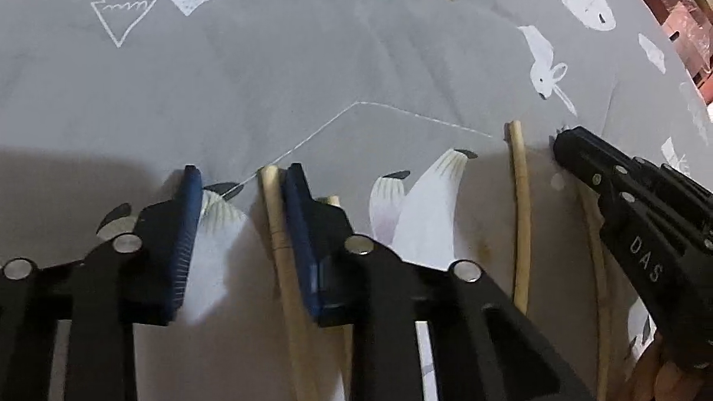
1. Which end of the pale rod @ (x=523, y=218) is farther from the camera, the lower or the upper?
upper
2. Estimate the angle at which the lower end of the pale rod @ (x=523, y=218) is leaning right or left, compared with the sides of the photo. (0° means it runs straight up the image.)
1° right
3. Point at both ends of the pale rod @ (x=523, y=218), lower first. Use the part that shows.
(x=518, y=316) and (x=513, y=120)
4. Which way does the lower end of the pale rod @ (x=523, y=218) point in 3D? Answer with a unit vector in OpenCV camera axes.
(-0.13, 0.92, -0.38)
